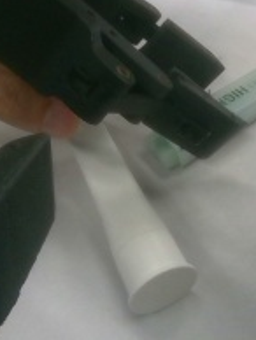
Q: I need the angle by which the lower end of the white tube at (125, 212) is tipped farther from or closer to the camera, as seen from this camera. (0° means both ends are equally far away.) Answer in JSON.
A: {"direction": "closer", "degrees": 40}
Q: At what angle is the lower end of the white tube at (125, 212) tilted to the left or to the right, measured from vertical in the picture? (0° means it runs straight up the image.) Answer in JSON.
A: {"direction": "right", "degrees": 26}
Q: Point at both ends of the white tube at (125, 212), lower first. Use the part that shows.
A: (170, 304) and (84, 127)
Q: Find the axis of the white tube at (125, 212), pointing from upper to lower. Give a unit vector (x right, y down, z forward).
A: (0.36, 0.64, -0.68)
